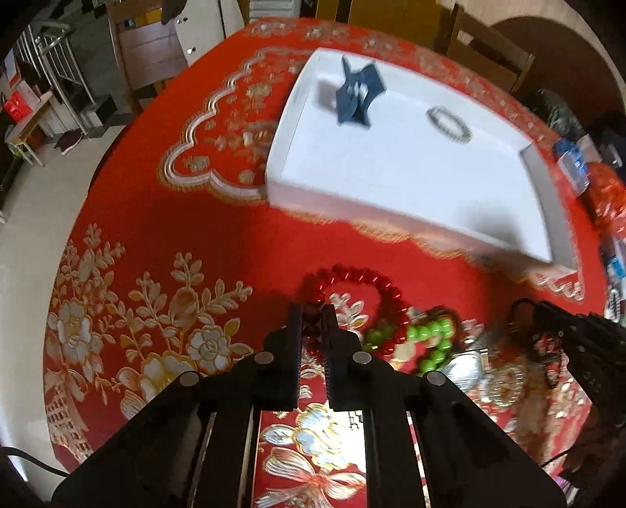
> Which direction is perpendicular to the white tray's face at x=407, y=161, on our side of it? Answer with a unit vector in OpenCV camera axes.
x=0.11, y=-0.33, z=-0.94
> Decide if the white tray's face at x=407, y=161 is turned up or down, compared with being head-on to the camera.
up
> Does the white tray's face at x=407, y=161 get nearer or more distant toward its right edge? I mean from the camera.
more distant
